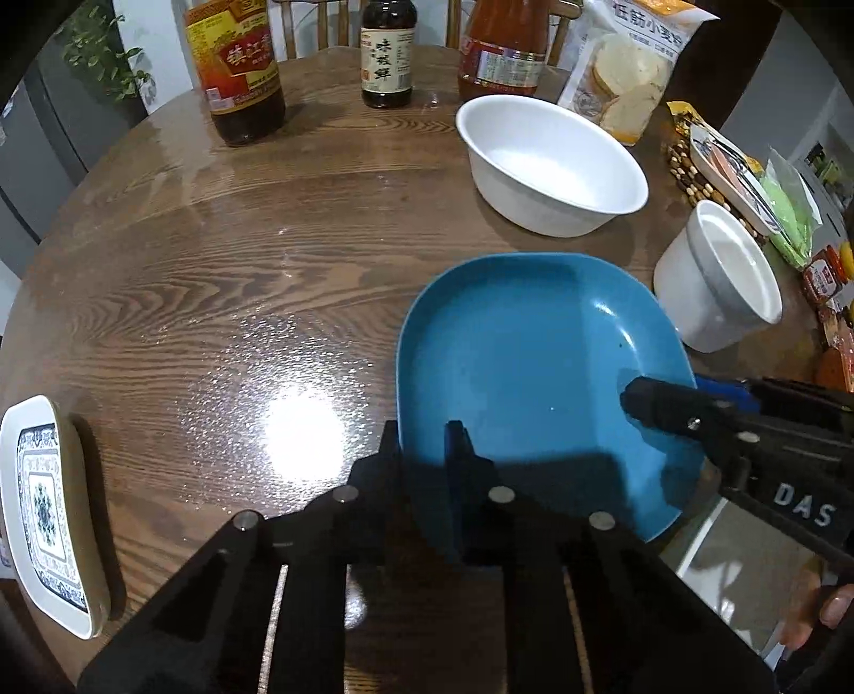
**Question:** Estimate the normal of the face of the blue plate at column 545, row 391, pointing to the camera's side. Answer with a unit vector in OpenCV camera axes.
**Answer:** x=0.06, y=-0.34, z=-0.94

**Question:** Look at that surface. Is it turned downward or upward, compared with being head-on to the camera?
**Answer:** Up

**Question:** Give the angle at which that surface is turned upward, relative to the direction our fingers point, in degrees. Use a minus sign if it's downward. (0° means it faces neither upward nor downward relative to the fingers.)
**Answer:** 35

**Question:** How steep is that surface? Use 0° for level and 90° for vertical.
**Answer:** 3°

